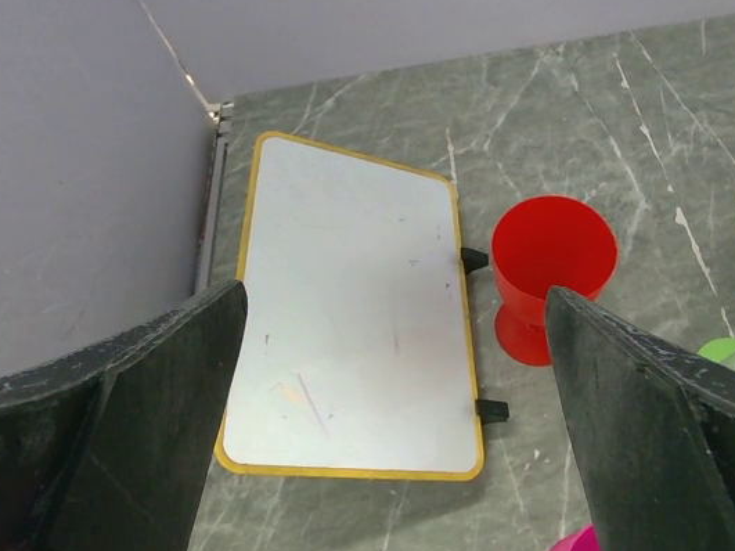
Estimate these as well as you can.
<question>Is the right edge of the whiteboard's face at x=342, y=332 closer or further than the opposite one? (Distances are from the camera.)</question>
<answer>further</answer>
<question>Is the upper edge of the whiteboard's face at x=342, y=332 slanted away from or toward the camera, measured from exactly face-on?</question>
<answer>away</answer>
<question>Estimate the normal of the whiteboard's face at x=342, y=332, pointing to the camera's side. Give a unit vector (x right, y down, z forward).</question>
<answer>(0.37, -0.43, -0.82)</answer>
